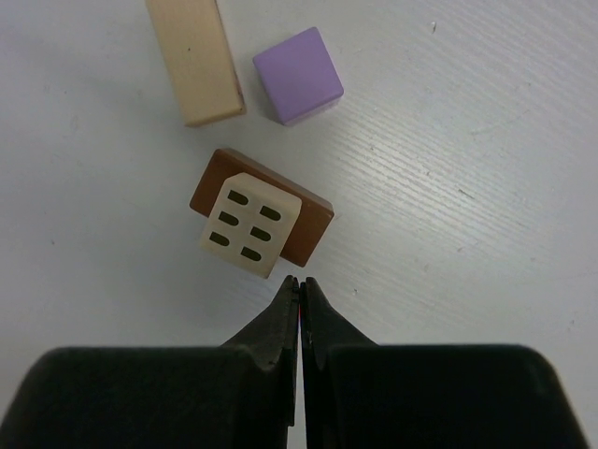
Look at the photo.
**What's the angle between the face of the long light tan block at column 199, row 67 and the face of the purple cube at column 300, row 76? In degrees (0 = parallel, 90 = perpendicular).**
1 deg.

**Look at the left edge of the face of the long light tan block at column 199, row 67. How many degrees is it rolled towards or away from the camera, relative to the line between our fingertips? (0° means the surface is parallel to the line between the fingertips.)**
1 deg away.

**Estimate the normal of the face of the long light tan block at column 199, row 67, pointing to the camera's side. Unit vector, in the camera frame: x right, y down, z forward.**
[-0.03, 0.20, -0.98]

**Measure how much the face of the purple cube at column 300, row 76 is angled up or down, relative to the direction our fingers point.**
37 deg up.

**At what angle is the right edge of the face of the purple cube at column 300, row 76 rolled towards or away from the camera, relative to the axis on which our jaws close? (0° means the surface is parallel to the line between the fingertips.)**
0 deg.

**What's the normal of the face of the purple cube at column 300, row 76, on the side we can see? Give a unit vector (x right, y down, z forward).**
[-0.01, 0.19, -0.98]

